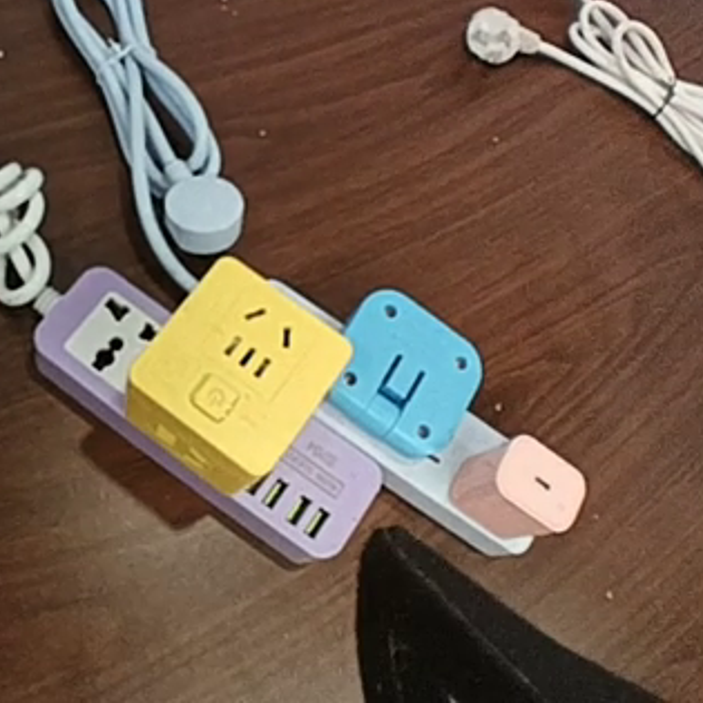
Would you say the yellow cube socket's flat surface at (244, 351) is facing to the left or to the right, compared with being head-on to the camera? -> Right
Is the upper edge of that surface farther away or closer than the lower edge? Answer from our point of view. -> Farther away
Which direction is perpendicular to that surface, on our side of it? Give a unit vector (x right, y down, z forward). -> x=0.30, y=-0.31, z=-0.90
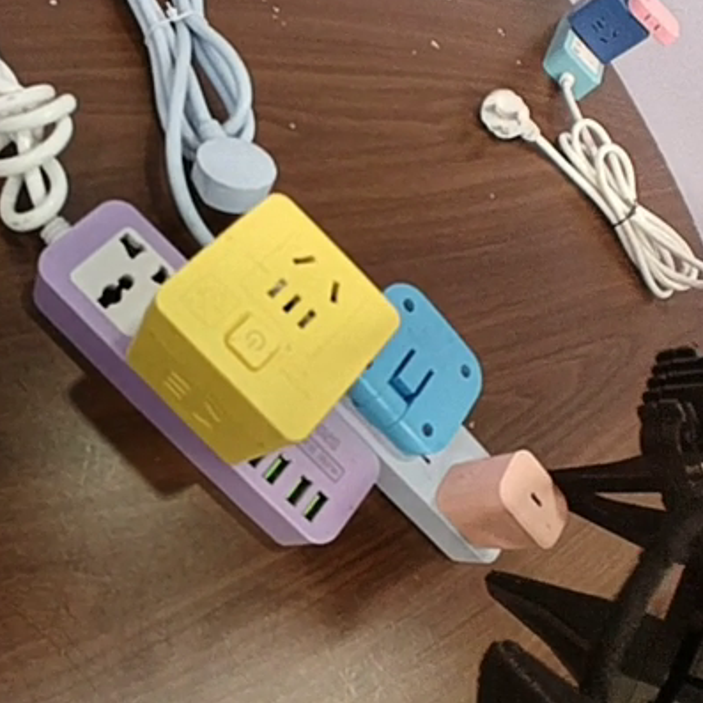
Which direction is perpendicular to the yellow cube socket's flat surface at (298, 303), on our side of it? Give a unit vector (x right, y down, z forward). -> x=0.48, y=-0.29, z=-0.83
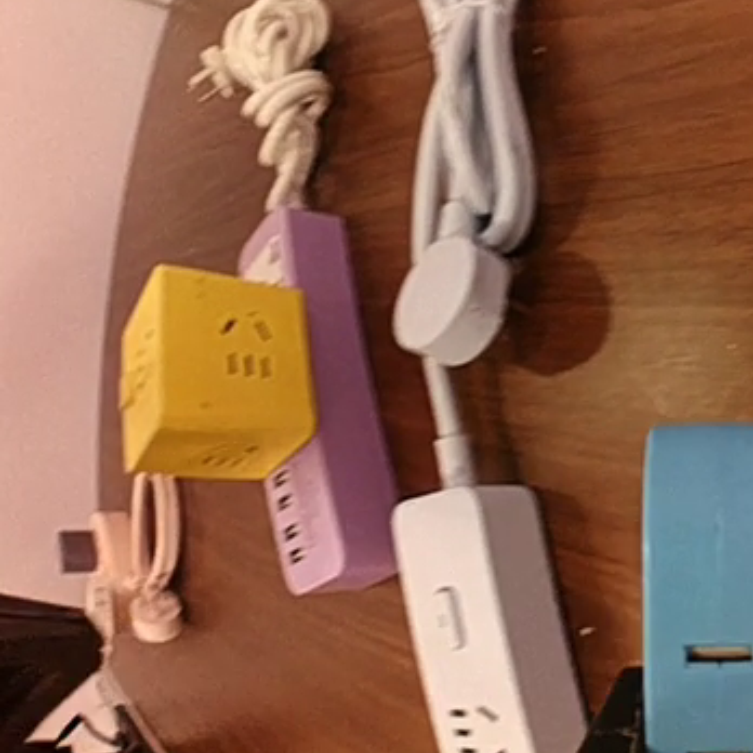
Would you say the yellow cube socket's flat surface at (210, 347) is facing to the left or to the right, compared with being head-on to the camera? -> Right
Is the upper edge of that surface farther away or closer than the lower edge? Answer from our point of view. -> Farther away
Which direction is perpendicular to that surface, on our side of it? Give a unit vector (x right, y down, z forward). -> x=0.49, y=-0.40, z=-0.77
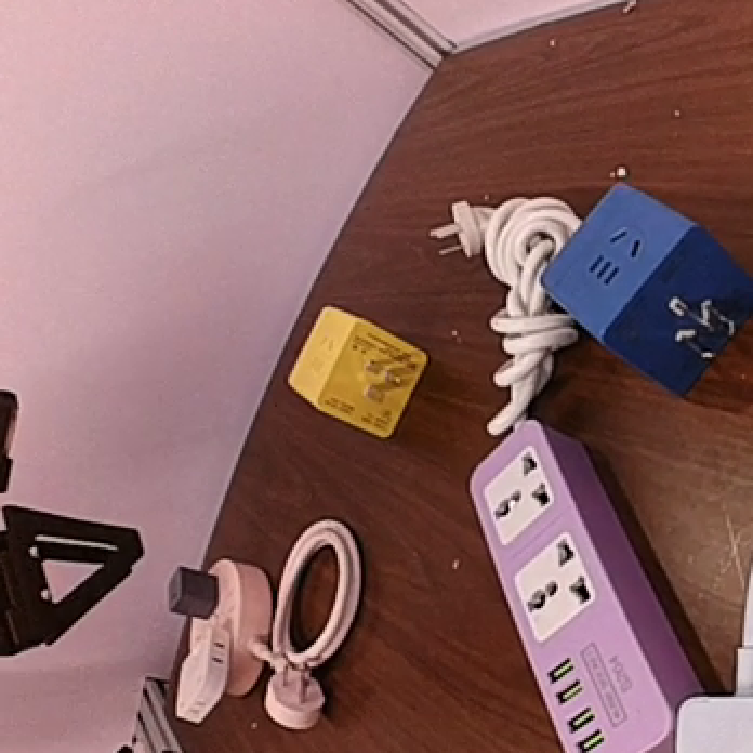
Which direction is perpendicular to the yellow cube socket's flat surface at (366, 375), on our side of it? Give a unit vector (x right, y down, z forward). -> x=0.41, y=0.22, z=-0.89
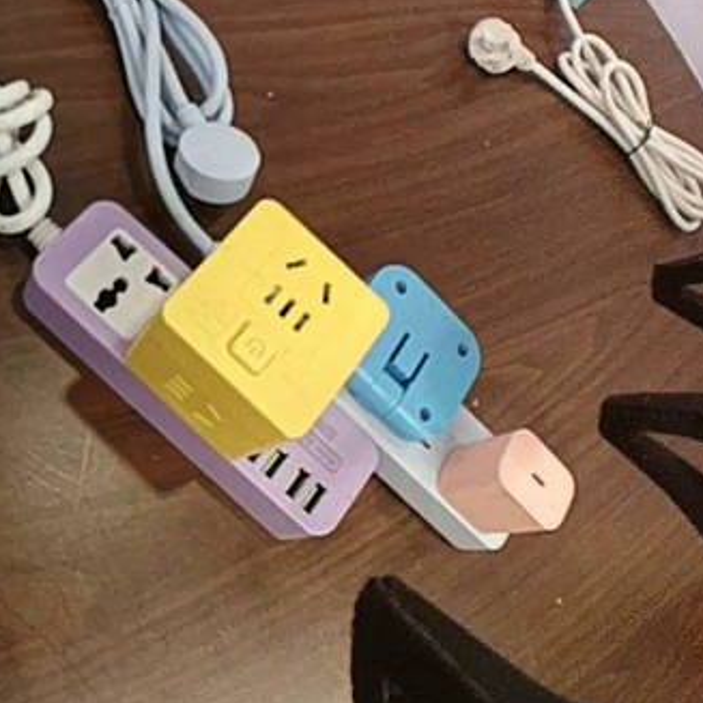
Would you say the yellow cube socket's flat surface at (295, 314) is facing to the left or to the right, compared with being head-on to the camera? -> Right
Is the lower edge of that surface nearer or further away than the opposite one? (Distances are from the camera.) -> Nearer
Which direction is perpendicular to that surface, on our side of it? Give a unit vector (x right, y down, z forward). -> x=0.47, y=-0.26, z=-0.84
